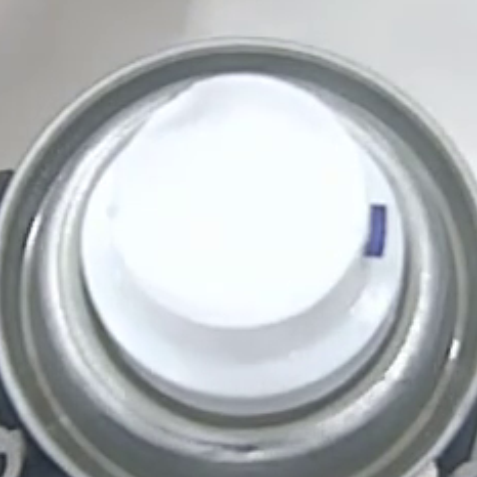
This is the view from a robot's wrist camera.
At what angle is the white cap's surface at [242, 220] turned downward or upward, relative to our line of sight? 15 degrees up
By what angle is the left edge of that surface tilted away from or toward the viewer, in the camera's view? 0 degrees
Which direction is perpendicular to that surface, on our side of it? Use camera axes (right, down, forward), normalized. (-0.01, -0.24, -0.97)
